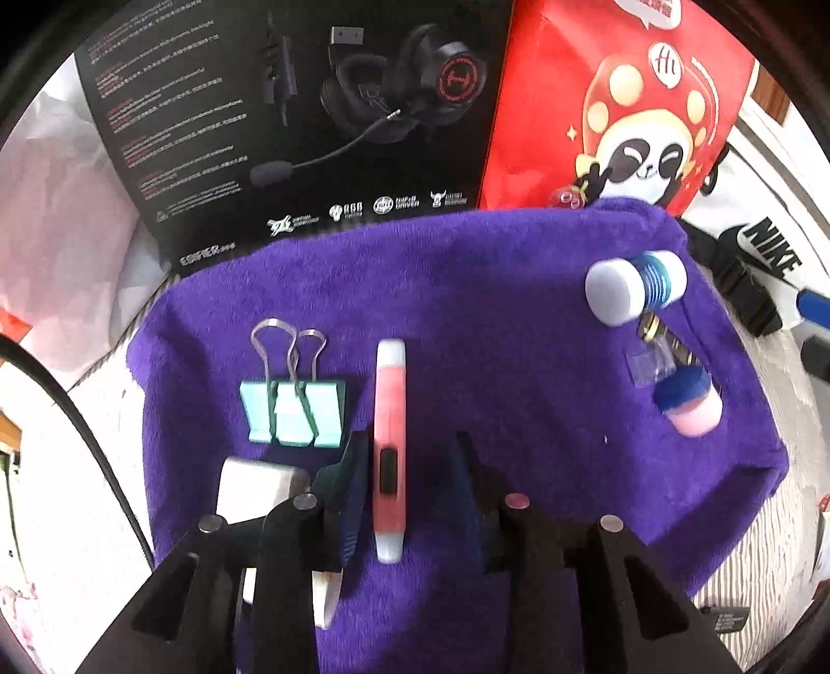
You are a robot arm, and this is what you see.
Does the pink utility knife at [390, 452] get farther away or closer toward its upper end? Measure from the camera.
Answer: farther away
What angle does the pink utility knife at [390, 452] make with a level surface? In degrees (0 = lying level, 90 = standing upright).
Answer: 0 degrees
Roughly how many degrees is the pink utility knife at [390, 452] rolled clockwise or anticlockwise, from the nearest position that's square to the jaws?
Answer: 0 degrees
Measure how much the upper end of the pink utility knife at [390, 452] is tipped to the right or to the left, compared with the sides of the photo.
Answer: to the right by 1 degree
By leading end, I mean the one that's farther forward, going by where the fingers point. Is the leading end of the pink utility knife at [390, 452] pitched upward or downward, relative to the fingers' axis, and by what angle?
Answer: upward by 49 degrees
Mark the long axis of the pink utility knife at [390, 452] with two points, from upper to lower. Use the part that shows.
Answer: [392, 339] and [390, 563]
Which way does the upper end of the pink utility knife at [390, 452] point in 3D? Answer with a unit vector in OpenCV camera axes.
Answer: (-0.01, -0.87, 0.49)
